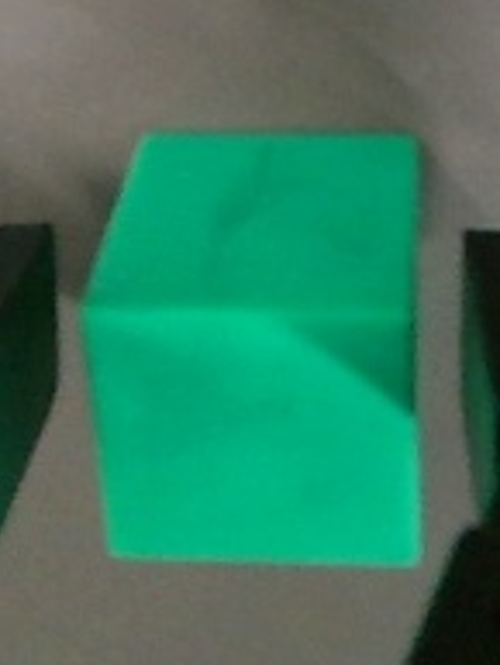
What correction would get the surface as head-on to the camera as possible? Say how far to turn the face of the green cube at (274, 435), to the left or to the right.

turn it right by 6 degrees

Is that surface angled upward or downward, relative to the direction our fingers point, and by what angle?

down by 8 degrees

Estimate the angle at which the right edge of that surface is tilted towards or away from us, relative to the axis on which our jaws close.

towards by 2 degrees

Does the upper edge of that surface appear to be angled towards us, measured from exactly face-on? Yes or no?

yes

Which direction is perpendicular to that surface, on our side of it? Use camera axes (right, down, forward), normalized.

(-0.09, 0.54, -0.84)

